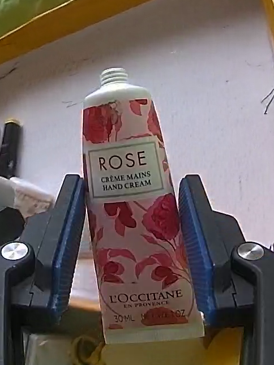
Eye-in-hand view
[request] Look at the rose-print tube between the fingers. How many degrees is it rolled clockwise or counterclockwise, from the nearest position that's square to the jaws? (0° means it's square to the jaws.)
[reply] CCW by 9°.
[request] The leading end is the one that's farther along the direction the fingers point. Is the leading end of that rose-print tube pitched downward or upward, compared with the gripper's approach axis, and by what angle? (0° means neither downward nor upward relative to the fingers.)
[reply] Up by 60°.
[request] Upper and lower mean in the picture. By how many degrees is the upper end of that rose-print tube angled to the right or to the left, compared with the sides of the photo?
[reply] Left by 8°.
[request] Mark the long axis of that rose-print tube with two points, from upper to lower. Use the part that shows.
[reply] <113, 68> and <151, 345>
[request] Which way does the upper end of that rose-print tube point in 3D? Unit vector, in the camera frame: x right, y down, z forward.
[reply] [-0.14, -0.99, 0.02]
